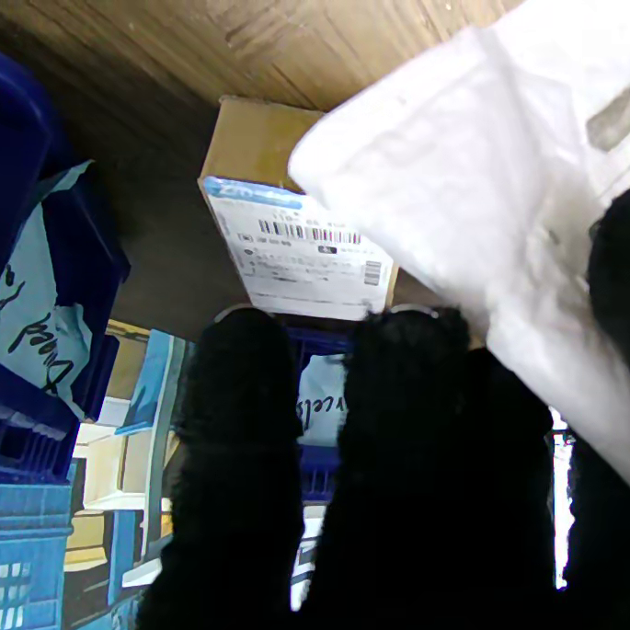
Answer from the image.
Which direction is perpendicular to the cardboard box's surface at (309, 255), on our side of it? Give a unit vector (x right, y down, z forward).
x=-0.07, y=0.93, z=-0.37

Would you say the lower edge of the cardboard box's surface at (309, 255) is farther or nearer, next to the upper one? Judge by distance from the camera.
Farther

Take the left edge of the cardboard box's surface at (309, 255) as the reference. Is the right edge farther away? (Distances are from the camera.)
No

